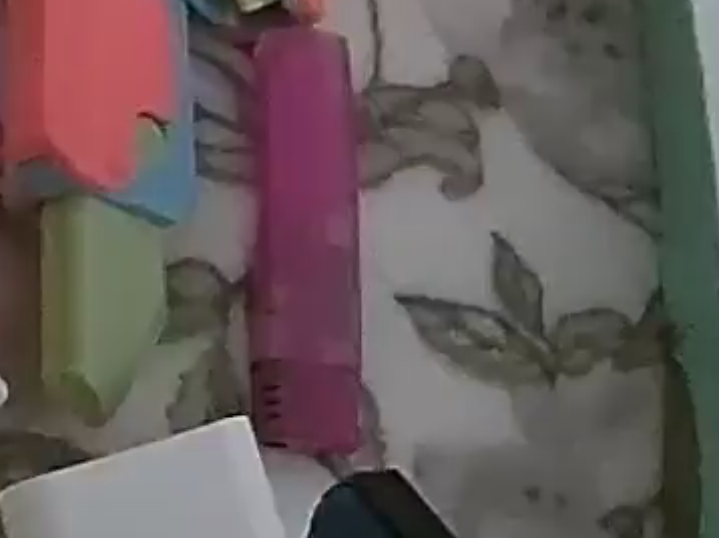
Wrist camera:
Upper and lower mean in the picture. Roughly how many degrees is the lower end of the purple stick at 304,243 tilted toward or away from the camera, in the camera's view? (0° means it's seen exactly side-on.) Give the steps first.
Ends: lower 302,465; upper 294,21
Axis, upper to lower (right, down, forward): [0.04, 0.95, -0.32]
Result: toward the camera by 21 degrees
